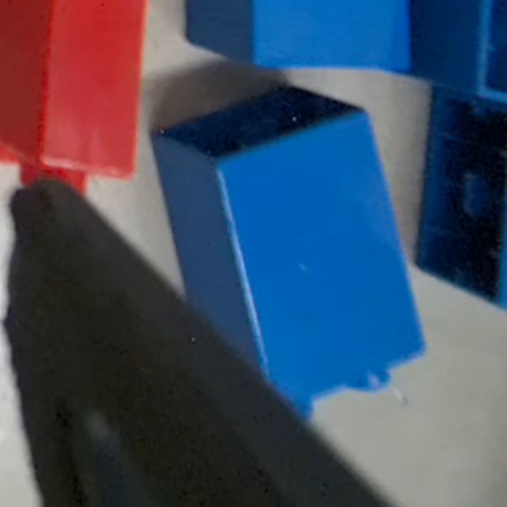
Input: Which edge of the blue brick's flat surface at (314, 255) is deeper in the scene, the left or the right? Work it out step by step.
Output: Normal (right, down, forward): x=0.64, y=0.26, z=-0.72
Result: the right edge
